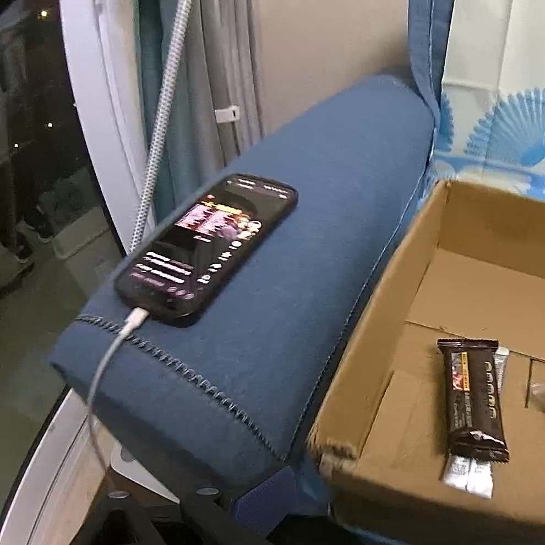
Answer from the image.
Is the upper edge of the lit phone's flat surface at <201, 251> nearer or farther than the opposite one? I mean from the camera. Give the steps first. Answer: Normal (right, down, forward): [-0.02, -0.72, -0.69]
Result: Farther
